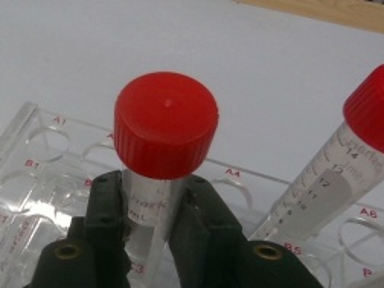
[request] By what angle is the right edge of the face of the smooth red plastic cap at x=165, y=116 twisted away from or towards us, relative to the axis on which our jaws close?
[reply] 2° towards.
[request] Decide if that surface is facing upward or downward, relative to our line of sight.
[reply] Up.
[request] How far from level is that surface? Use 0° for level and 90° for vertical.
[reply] 6°.
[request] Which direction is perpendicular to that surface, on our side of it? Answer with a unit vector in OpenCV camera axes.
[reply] (0.16, -0.55, -0.82)
